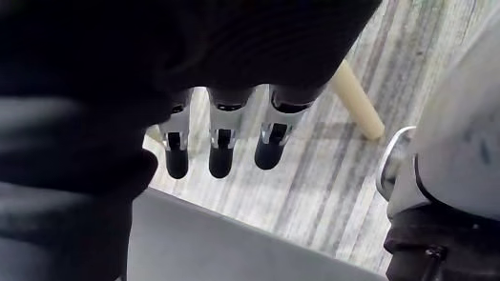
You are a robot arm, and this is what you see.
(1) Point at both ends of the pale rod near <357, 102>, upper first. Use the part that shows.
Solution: <335, 66> and <379, 138>
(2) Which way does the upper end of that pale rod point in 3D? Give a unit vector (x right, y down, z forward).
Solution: (-0.59, -0.48, -0.65)
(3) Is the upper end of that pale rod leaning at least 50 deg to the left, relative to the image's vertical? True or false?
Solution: false
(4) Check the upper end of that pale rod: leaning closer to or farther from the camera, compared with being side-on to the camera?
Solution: closer to the camera
